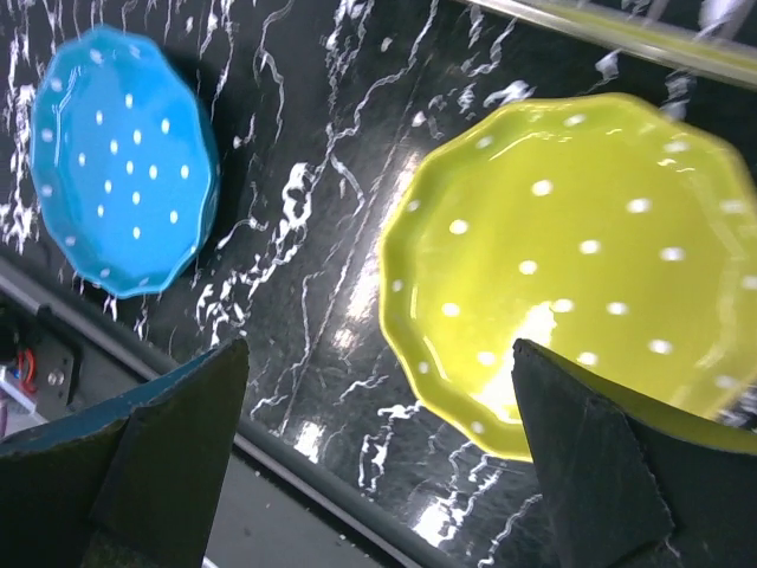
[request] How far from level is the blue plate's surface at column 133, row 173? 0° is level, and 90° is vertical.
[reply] 1°
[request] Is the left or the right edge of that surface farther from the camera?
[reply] the left edge
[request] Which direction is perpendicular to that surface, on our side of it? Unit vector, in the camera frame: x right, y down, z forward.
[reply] [-0.41, 0.19, -0.89]
